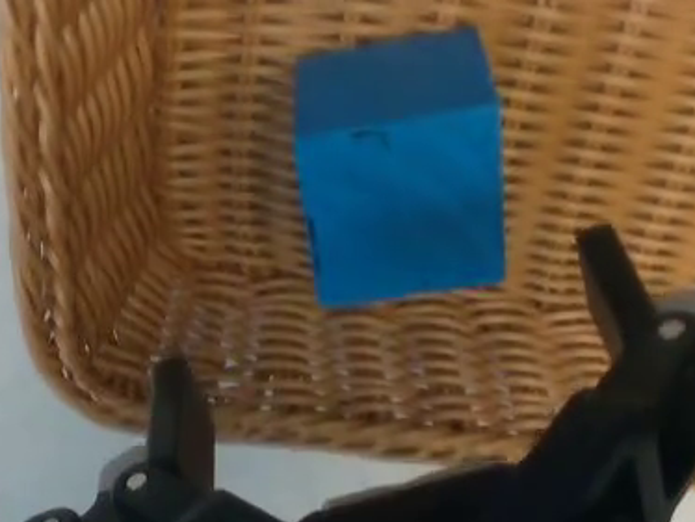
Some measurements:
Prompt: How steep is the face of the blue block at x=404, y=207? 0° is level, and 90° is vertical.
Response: 3°

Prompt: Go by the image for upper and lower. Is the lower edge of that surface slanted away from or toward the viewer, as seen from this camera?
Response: away from the viewer

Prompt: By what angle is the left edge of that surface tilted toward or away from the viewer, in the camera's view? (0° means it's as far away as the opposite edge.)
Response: 4° toward the viewer

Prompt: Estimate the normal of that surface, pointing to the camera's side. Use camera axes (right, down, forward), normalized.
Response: [0.02, 0.51, -0.86]

